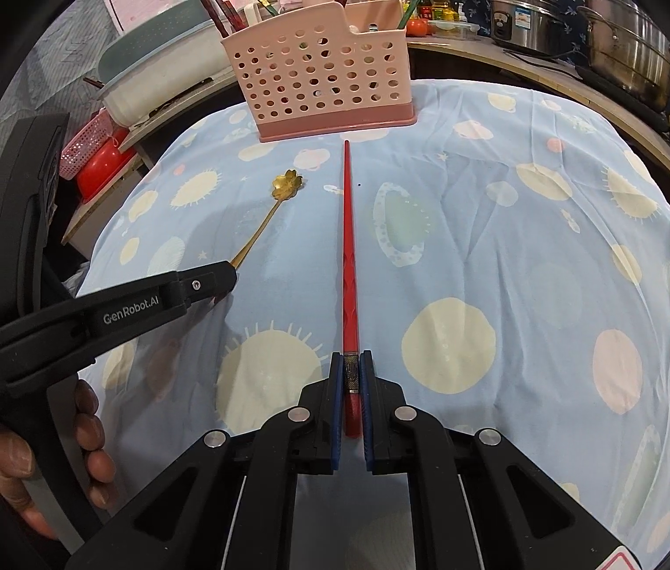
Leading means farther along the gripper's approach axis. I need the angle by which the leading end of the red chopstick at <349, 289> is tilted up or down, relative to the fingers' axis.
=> 42° up.
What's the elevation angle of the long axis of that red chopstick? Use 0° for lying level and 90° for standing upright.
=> 2°.
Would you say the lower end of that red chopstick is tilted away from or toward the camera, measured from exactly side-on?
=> Toward the camera.
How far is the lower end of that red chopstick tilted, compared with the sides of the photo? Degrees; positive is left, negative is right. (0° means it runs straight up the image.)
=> -1
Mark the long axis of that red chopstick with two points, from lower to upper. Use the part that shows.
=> <353, 437> and <346, 140>
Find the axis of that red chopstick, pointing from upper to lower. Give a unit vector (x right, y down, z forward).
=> (-0.01, 0.82, -0.57)
